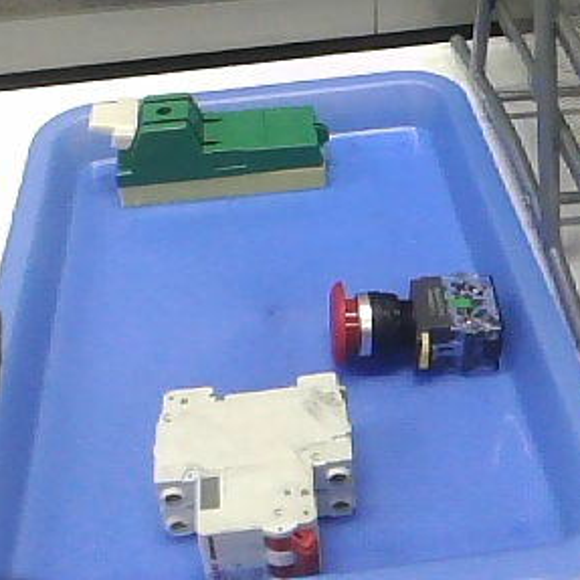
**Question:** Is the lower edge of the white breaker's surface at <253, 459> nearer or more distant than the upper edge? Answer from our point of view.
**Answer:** nearer

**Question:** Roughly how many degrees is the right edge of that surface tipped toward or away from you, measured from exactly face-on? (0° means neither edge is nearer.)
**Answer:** toward by 6°

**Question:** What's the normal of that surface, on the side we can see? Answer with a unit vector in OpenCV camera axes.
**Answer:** [-0.06, -0.69, -0.72]

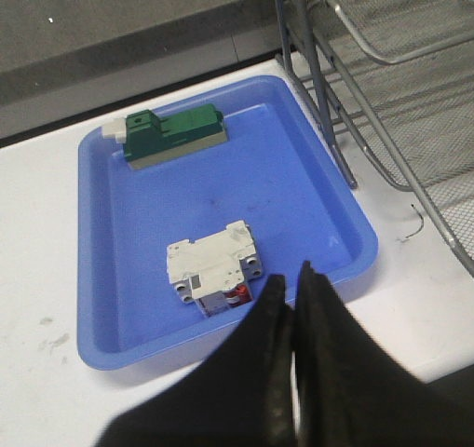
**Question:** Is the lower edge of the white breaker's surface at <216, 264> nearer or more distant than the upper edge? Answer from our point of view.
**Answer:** nearer

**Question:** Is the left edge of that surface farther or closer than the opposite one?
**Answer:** farther

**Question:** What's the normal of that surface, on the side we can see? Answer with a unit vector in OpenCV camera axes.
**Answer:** [-0.24, -0.62, -0.75]

